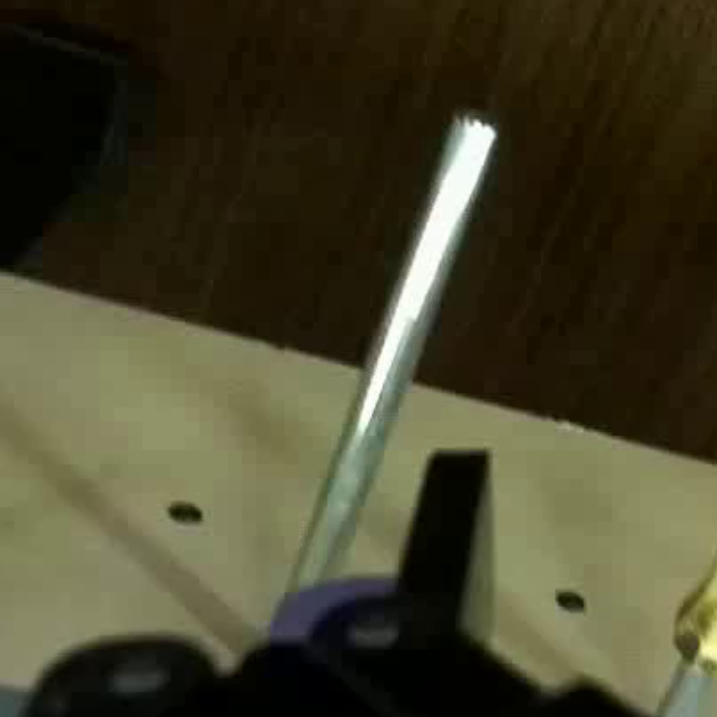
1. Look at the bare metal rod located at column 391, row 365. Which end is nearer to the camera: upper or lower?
the upper end
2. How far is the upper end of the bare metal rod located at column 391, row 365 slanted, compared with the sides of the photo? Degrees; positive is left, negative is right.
-20
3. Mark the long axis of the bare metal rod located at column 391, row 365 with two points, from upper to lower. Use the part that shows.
column 482, row 116 and column 297, row 621
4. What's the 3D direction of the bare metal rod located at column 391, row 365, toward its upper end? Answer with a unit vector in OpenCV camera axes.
x=0.30, y=-0.86, z=-0.41
